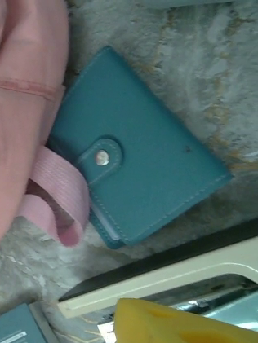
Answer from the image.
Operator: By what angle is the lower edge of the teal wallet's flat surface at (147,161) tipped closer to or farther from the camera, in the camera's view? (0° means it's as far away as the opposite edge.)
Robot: 1° farther from the camera
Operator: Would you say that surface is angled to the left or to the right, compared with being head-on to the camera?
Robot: To the left
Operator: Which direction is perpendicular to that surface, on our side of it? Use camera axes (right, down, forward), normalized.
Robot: [-0.33, 0.05, -0.94]
